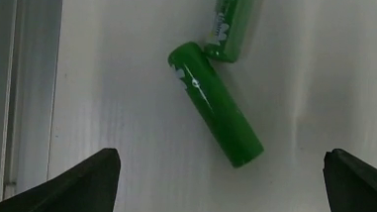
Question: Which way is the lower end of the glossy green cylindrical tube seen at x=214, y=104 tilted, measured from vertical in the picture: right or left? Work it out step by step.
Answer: Ends: lower x=250, y=160; upper x=178, y=47
Result: right

